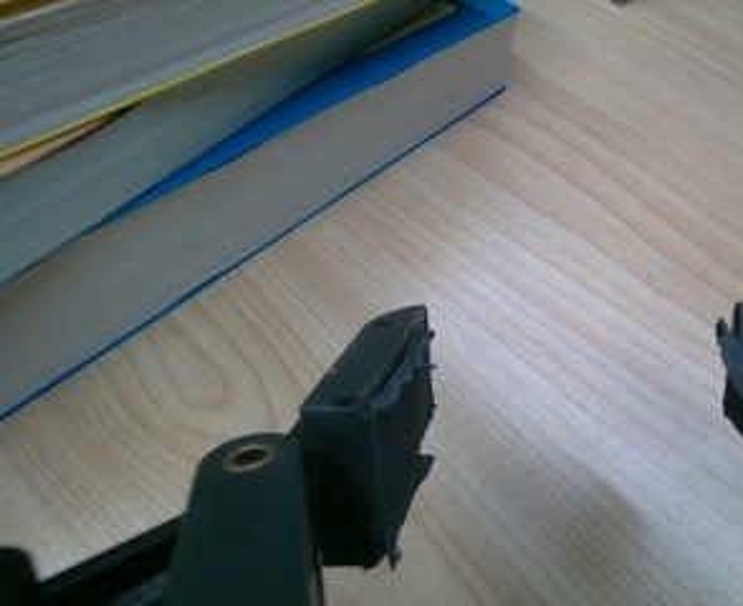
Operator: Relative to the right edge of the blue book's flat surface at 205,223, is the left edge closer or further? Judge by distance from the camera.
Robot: closer
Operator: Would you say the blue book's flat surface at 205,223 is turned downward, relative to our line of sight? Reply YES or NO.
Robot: YES
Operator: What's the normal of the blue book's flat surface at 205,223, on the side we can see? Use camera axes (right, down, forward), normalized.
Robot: [0.68, 0.57, -0.45]
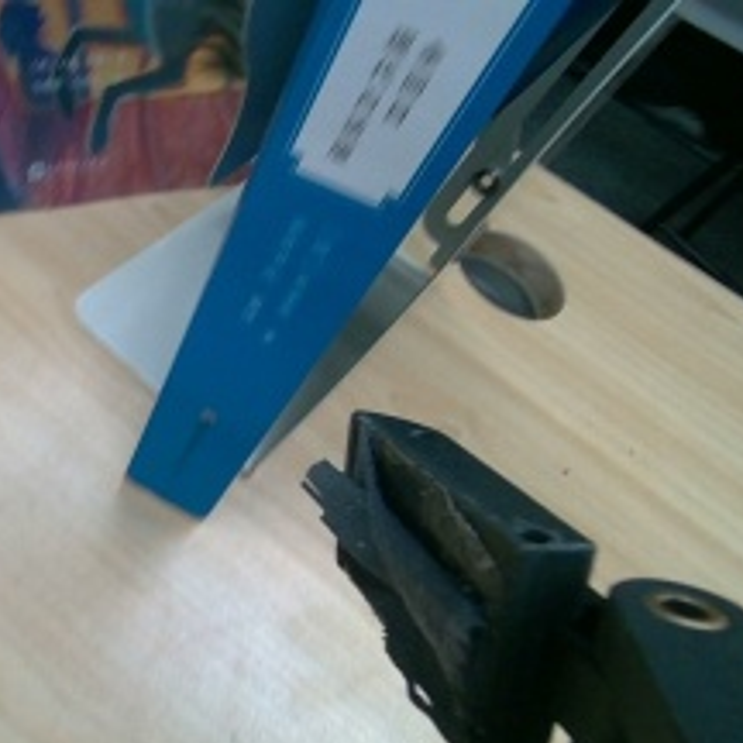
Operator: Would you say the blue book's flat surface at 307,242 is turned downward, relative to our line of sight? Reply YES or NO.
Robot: YES
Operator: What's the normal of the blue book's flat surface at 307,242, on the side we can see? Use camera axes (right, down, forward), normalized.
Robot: [-0.18, 0.70, -0.69]
